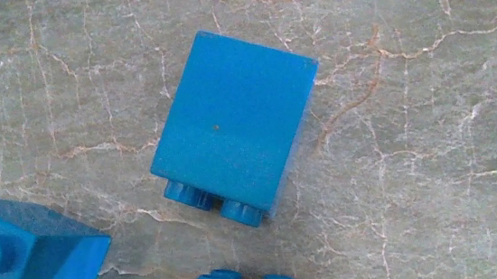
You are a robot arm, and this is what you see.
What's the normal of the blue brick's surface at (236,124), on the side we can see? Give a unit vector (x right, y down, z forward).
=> (-0.11, -0.27, -0.96)
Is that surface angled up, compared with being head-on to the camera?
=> Yep.
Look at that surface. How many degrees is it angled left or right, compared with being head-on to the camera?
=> Left by 8°.
